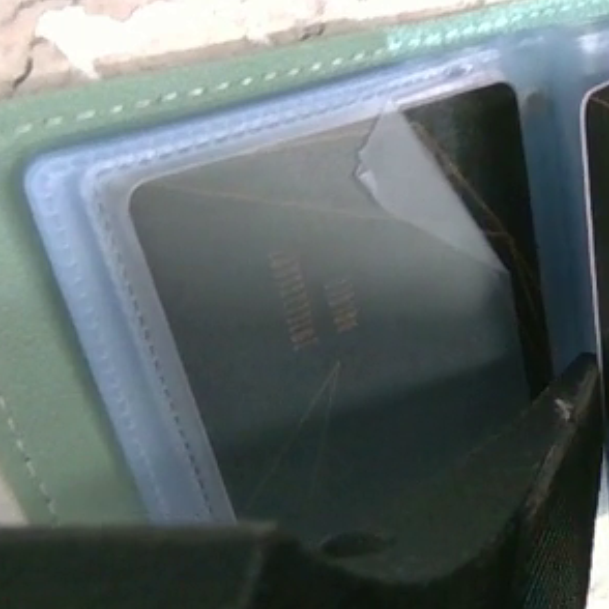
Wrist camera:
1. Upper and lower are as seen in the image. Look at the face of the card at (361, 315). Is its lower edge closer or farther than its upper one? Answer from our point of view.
Farther
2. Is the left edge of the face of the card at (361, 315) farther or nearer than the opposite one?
Nearer
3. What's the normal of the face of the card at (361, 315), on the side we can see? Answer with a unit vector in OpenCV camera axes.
x=0.39, y=0.31, z=-0.87
